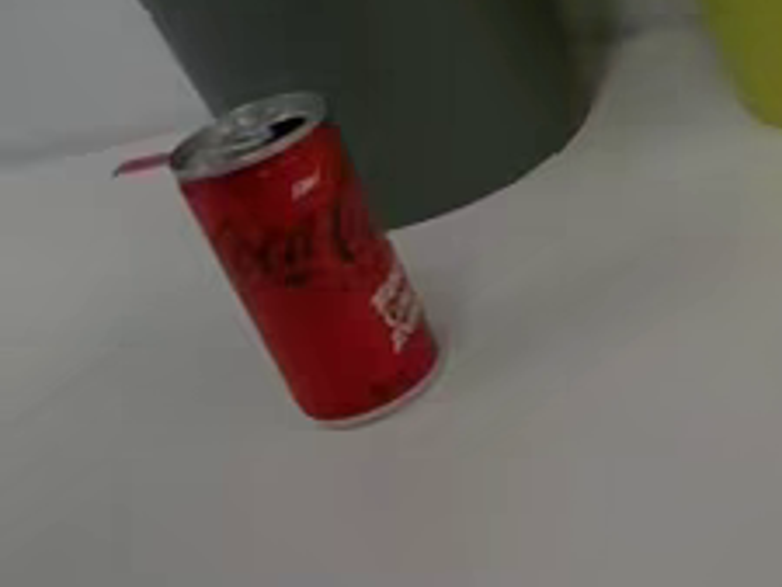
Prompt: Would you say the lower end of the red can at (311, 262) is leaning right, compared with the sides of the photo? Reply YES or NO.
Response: YES

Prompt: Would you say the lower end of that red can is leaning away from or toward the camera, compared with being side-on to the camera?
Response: away from the camera

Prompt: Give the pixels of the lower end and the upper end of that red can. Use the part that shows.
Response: (386, 410) and (234, 110)

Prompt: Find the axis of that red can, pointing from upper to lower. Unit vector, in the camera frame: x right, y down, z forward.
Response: (0.39, 0.83, 0.40)

